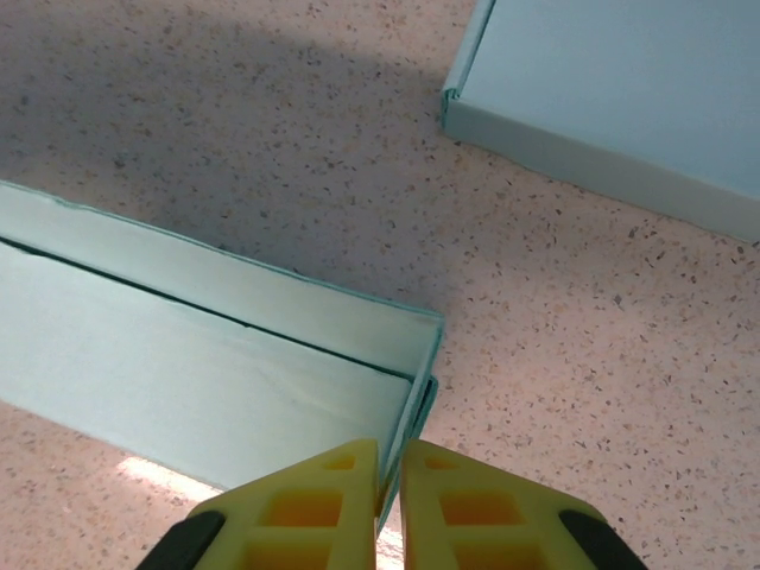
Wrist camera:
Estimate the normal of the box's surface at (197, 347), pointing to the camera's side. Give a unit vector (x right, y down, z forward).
[-0.13, -0.03, -0.99]

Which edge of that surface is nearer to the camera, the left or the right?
Right.

